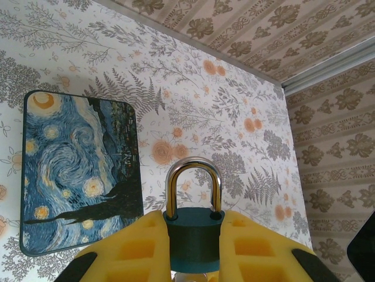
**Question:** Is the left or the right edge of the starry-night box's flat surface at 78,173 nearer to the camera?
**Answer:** left

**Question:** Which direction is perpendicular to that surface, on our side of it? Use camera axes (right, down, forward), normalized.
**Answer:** (0.60, -0.24, -0.76)

